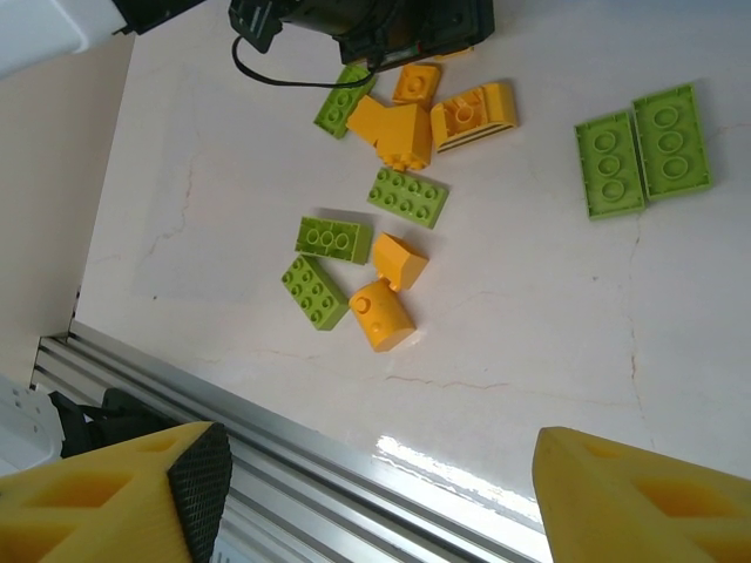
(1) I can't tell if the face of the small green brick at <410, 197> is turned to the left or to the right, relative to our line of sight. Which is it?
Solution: Left
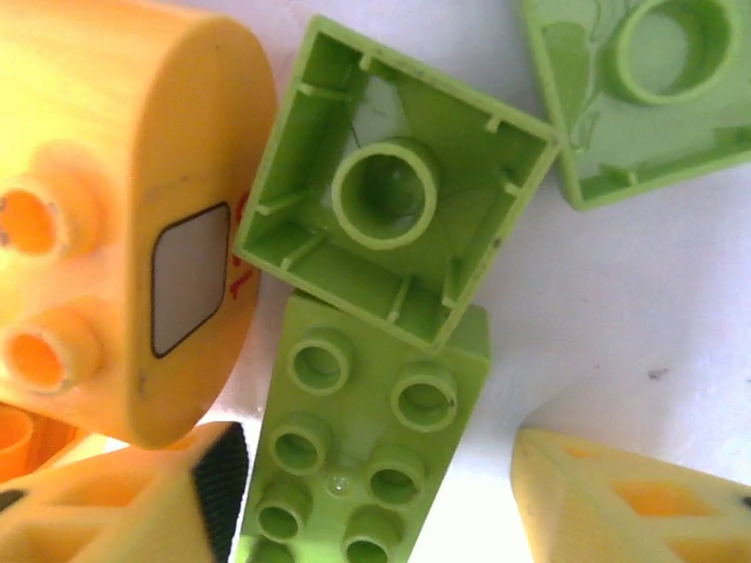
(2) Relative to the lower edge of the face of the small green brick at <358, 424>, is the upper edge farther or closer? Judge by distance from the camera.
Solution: Closer
